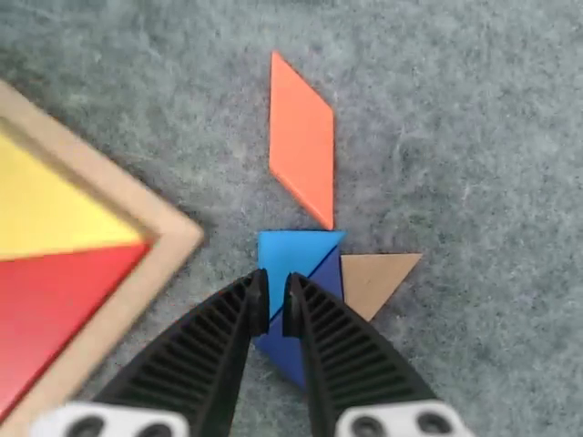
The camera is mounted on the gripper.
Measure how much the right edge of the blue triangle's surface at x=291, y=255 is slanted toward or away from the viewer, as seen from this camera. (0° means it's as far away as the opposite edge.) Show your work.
Normal (right, down, forward): [0.18, -0.13, -0.98]
Result: Away by 10°
